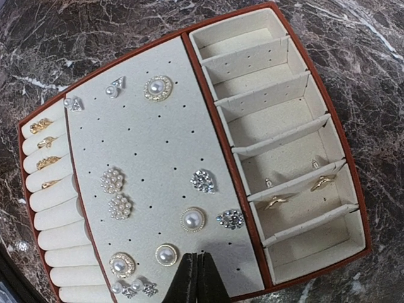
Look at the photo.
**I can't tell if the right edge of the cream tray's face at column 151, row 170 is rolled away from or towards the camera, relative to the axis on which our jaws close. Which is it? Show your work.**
Normal (right, down, forward): [-0.20, -0.12, -0.97]
Line between the fingertips: [1.00, -0.01, 0.02]
Result: Towards the camera

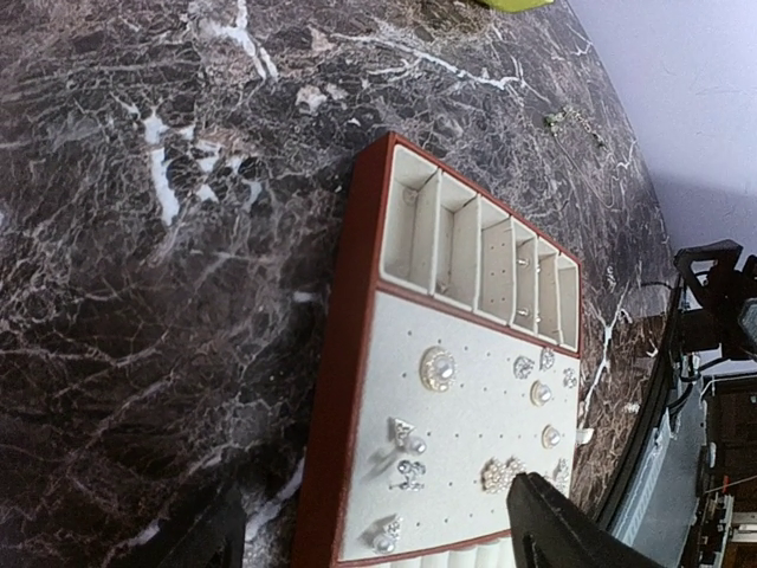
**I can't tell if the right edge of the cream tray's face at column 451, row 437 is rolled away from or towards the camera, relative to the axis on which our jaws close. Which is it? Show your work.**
Normal (right, down, forward): [0.61, -0.18, -0.77]
Line between the fingertips: [1.00, -0.02, 0.01]
Result: Away from the camera

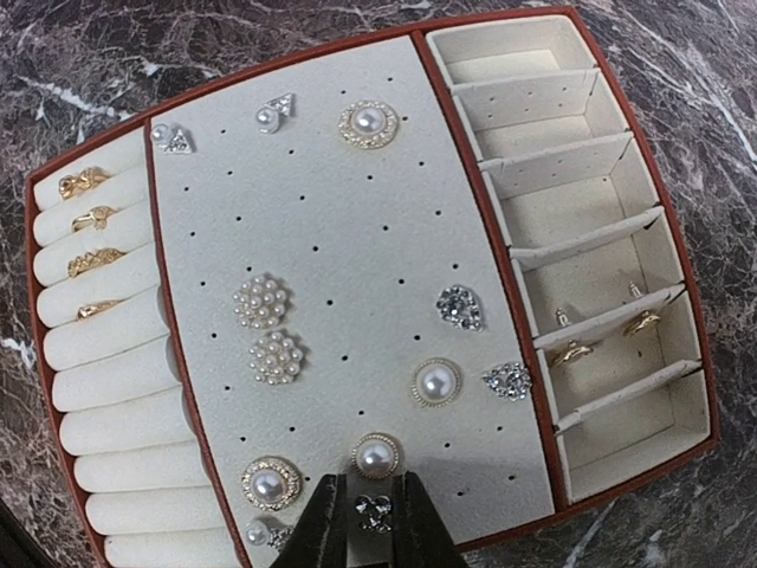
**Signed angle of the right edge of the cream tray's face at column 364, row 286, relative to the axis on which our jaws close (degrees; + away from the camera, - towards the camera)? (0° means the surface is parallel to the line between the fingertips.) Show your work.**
Normal (right, down, forward): [-0.04, -0.12, -0.99]
Line between the fingertips: [1.00, -0.01, 0.02]
Result: -3

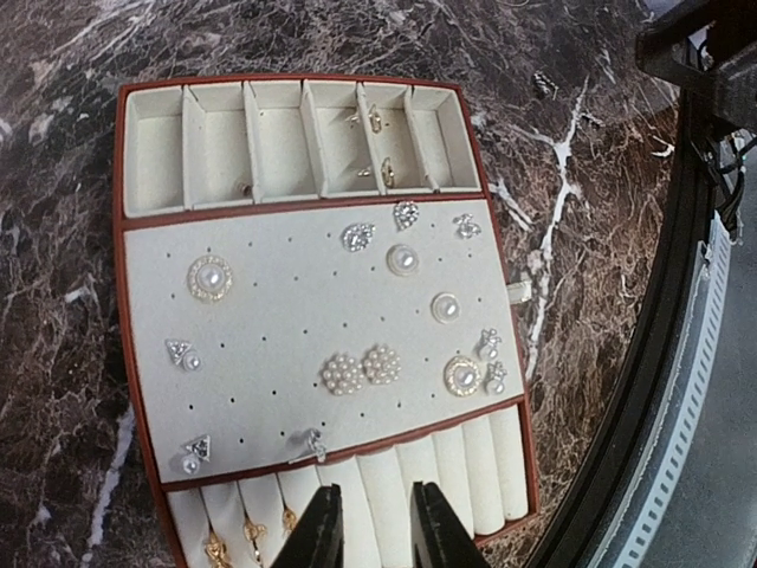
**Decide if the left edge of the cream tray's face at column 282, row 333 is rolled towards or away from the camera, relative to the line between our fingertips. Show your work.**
Normal (right, down, forward): [0.35, -0.15, -0.92]
Line between the fingertips: [1.00, -0.02, 0.01]
Result: Towards the camera

